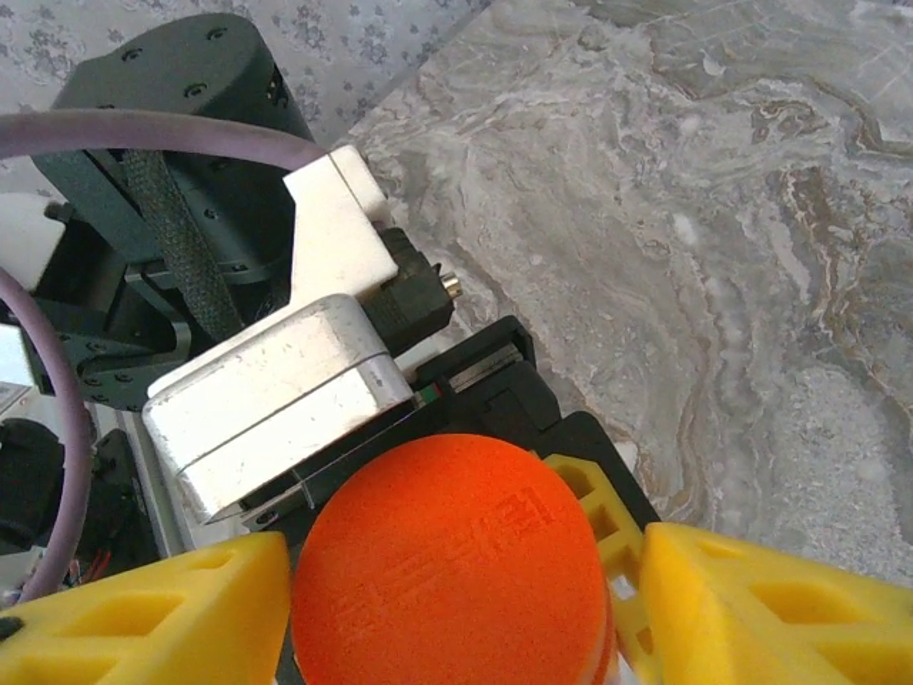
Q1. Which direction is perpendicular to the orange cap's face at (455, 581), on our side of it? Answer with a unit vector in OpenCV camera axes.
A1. x=-0.19, y=-0.57, z=-0.80

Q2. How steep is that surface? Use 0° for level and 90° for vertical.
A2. 13°

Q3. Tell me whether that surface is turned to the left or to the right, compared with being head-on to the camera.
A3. to the left

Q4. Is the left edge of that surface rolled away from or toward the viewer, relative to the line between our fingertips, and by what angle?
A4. away from the viewer by 10°

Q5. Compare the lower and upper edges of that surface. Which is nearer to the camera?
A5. the lower edge

